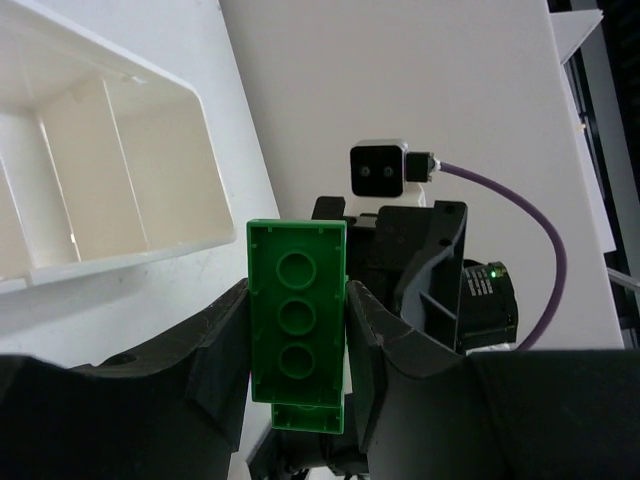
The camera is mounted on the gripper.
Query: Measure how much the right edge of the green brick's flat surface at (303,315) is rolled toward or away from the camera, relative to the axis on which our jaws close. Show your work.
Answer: Normal (right, down, forward): [-0.05, 0.05, -1.00]
Line between the fingertips: [1.00, -0.01, -0.01]
Result: 3 degrees toward the camera
